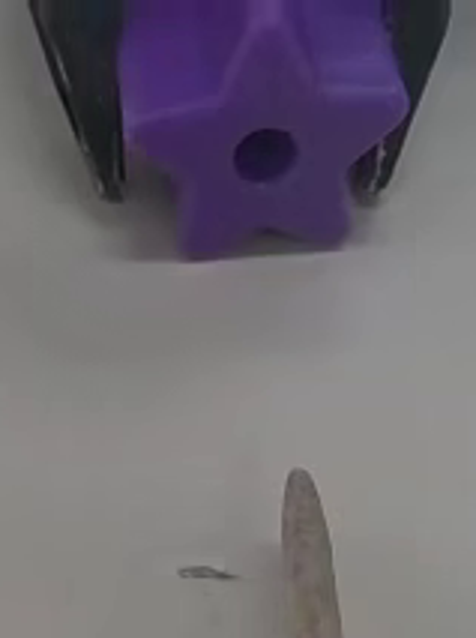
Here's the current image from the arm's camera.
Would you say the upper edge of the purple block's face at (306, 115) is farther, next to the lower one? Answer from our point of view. No
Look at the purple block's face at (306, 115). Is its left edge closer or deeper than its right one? Closer
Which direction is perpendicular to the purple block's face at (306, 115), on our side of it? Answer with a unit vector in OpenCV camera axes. x=0.09, y=0.71, z=-0.70
